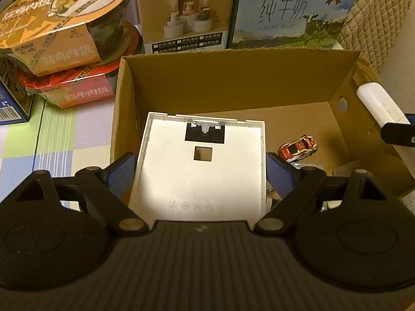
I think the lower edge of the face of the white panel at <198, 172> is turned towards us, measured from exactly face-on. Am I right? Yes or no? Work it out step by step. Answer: Normal (right, down, forward): x=0.01, y=-0.37, z=-0.93
Result: yes
